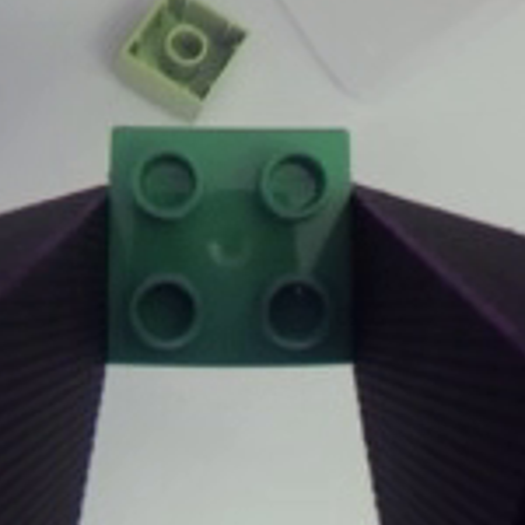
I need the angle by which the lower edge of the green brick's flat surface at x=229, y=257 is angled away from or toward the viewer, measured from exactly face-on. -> 5° away.
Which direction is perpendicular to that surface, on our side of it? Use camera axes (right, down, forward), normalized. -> [0.03, 0.10, -0.99]
